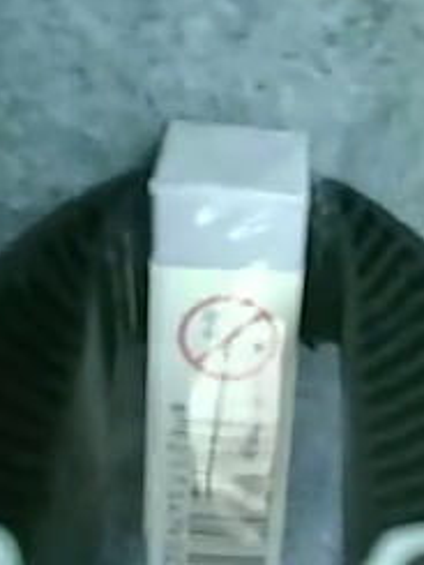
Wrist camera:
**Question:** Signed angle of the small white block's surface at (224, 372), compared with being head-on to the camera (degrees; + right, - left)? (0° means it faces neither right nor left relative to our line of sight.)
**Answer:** -3

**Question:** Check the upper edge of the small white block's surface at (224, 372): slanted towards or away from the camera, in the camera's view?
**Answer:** towards the camera

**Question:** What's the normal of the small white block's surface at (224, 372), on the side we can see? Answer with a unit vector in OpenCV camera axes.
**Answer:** x=-0.05, y=0.56, z=-0.83

